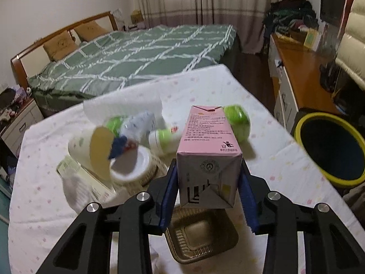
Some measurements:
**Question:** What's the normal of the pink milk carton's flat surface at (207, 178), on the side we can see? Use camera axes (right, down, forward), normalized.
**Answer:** [-0.10, 0.39, -0.92]

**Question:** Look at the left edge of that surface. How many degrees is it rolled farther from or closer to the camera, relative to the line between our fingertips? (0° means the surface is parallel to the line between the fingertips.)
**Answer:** 1 degree closer to the camera

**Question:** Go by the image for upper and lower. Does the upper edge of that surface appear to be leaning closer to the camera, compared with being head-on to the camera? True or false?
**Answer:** true

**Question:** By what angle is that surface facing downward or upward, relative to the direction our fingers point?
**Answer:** 3 degrees downward

